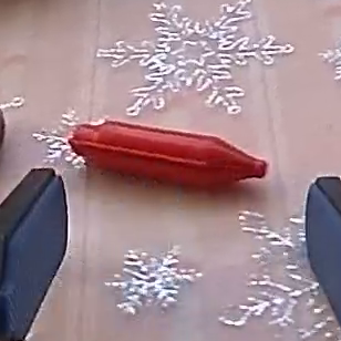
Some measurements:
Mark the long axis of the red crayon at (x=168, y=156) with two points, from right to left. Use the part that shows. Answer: (x=267, y=171) and (x=70, y=138)
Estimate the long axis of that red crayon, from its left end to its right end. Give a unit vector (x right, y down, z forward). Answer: x=0.95, y=0.16, z=-0.27
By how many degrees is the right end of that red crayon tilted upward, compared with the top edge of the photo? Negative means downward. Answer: -10
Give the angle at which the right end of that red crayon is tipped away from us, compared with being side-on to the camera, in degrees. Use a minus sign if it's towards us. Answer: -16
